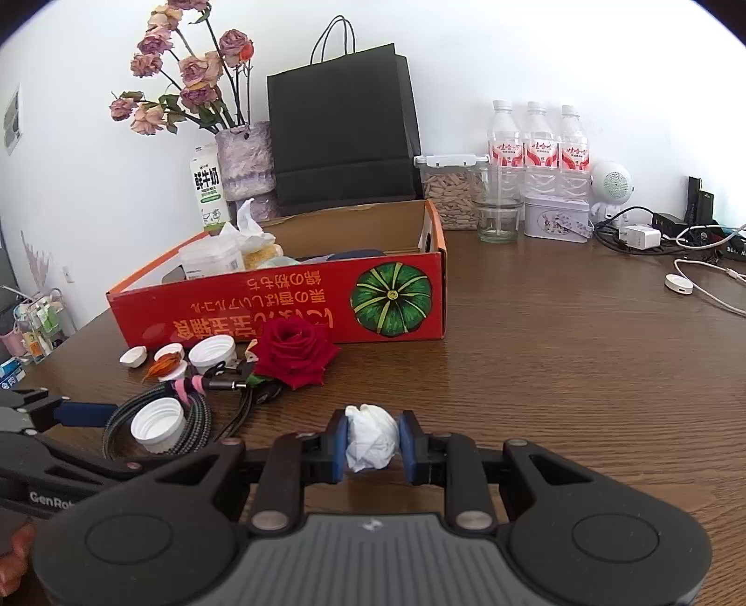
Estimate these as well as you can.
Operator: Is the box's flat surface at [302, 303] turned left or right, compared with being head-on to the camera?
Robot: Left
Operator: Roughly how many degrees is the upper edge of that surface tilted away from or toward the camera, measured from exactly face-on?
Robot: 30° toward
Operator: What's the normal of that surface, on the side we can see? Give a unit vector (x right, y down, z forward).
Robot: [-0.09, 0.48, -0.87]
